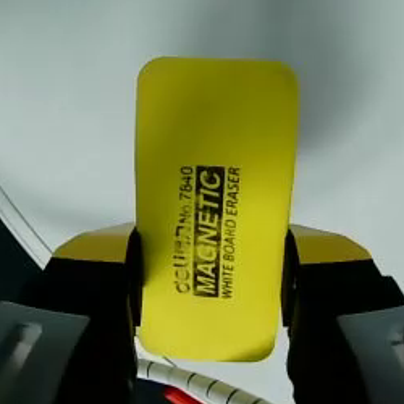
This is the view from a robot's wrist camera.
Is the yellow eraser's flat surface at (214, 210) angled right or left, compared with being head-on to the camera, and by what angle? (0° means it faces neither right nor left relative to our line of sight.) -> Left by 2 degrees
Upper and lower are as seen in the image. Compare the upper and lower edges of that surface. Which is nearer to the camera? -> The upper edge
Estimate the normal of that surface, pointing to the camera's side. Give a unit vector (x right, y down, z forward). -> (-0.07, 0.27, -0.96)
